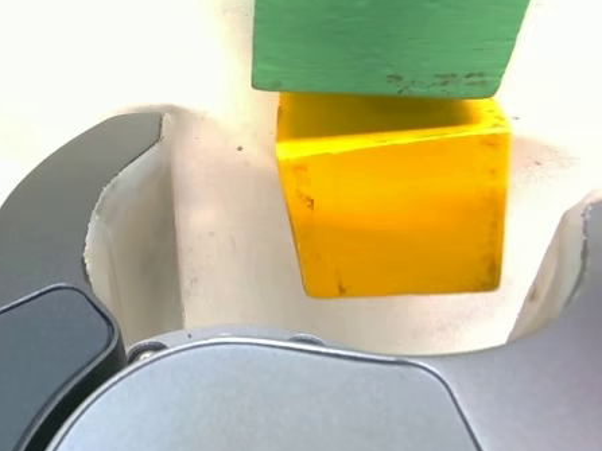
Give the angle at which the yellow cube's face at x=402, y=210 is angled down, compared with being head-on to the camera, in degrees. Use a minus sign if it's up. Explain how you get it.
Normal (right, down, forward): (0.04, 0.63, -0.78)
Result: 38

